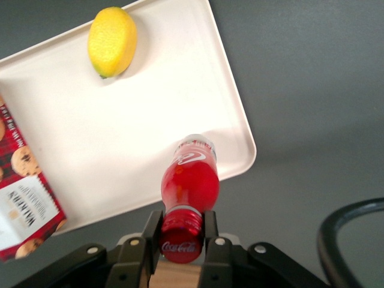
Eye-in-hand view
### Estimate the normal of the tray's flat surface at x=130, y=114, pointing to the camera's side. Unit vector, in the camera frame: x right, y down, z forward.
(-0.03, 0.21, -0.98)

